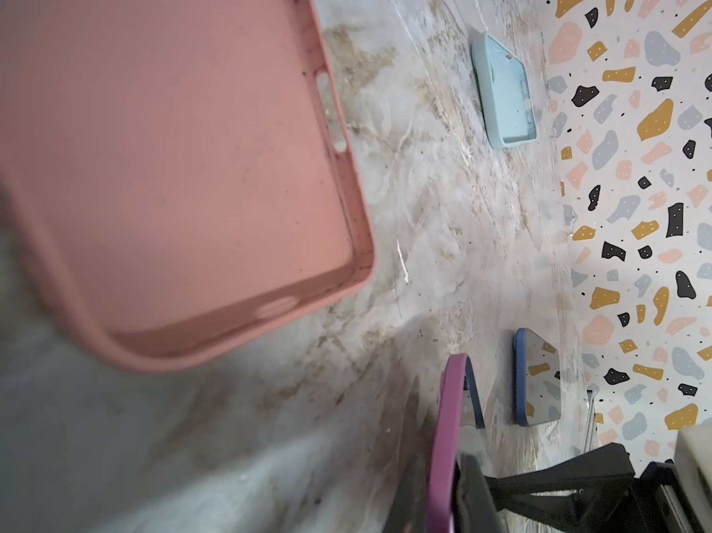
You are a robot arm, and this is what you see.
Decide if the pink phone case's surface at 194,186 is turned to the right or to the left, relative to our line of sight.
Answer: right
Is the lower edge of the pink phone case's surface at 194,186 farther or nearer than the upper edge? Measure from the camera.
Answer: nearer
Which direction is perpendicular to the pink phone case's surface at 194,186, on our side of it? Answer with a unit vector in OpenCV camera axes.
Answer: (0.69, -0.15, -0.71)
